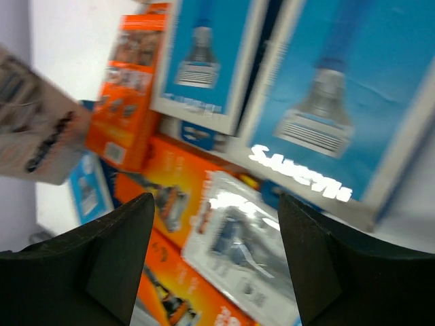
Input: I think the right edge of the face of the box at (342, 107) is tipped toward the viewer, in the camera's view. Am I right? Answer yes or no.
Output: Yes
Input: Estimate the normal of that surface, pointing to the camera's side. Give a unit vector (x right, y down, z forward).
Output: [-0.61, 0.03, -0.79]
